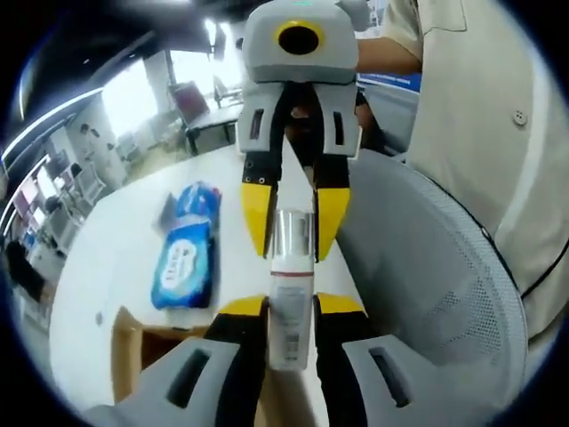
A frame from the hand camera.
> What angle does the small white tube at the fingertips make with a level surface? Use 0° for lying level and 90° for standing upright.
34 degrees.
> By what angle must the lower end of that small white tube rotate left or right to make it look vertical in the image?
Turn it right by 2 degrees.
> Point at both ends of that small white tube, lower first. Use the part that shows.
(288, 370) and (294, 210)
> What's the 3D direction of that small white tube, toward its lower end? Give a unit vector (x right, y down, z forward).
(-0.04, 0.98, -0.18)
